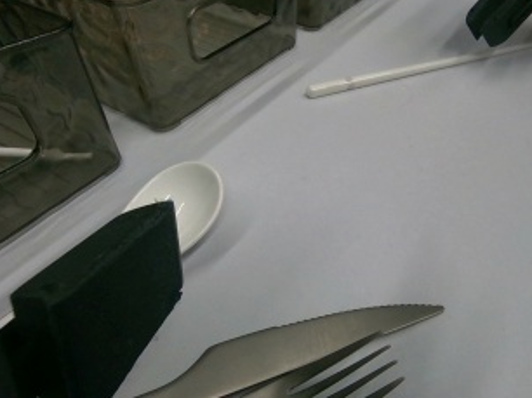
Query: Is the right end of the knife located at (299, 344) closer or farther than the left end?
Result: Farther.
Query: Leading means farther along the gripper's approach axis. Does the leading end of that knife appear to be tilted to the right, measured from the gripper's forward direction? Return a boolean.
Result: True
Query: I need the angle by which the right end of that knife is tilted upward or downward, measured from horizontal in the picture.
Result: 17° upward.
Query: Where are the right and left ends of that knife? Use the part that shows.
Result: (440, 301) and (139, 392)
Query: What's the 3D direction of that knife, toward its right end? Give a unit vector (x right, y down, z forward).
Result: (0.98, -0.18, 0.12)
